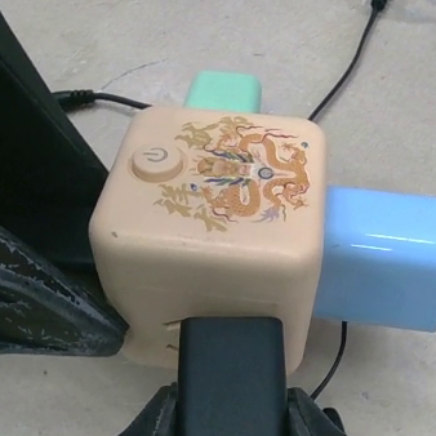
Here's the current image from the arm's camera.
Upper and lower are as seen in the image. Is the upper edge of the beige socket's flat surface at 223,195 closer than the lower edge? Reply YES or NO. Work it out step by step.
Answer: Normal (right, down, forward): (0.00, -0.67, -0.74)
Result: NO
